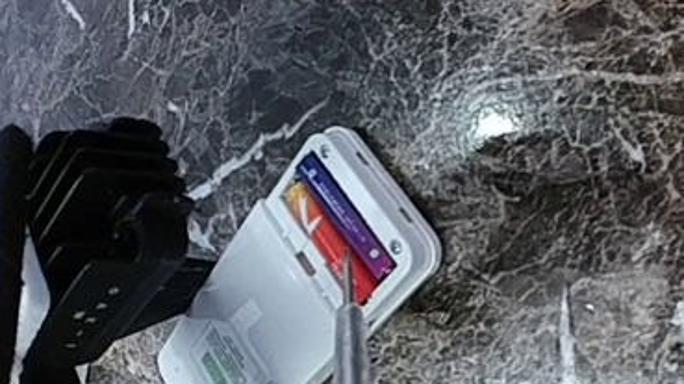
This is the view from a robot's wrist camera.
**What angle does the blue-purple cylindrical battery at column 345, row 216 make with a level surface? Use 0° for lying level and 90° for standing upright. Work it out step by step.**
Ends: upper column 302, row 158; lower column 388, row 274
Axis, lower to upper (right, down, forward): (-0.56, -0.74, 0.38)
Up: (-0.66, 0.06, -0.74)
Result: 2 degrees

